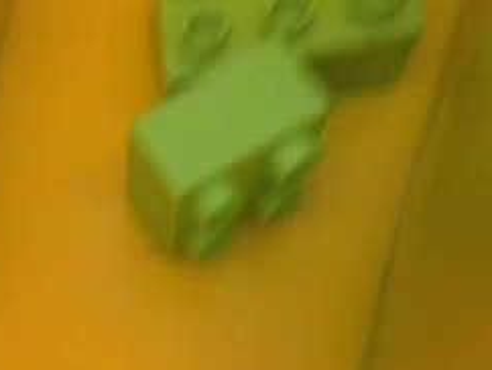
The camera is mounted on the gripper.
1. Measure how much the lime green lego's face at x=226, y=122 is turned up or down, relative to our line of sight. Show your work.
Normal (right, down, forward): (0.09, -0.47, -0.88)
Result: Up by 31°
